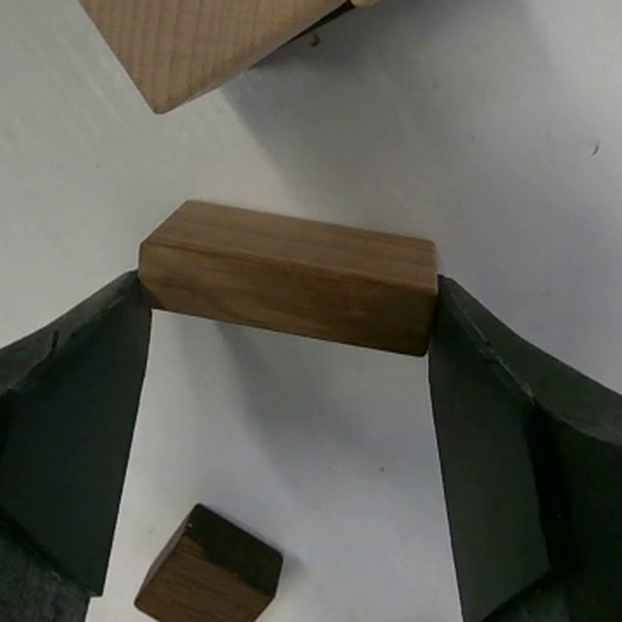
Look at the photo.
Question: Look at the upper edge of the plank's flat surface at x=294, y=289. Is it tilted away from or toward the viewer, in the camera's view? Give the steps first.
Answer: Normal (right, down, forward): [-0.17, 0.46, -0.87]
Result: Toward.

